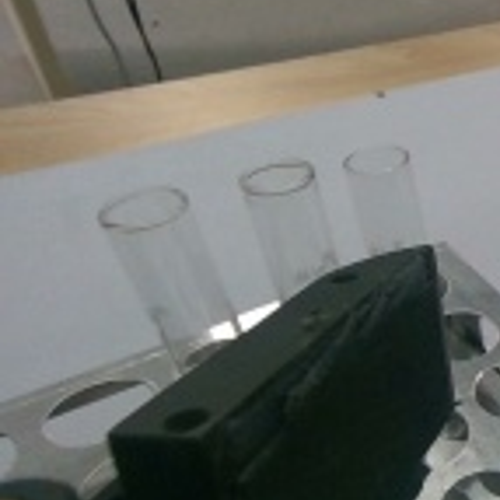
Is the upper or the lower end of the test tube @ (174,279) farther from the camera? Lower
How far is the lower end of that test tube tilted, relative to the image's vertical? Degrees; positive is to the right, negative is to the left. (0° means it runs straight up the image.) 27
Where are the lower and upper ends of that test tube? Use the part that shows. (215,361) and (130,193)
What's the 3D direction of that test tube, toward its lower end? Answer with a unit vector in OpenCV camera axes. [0.28, 0.80, 0.53]
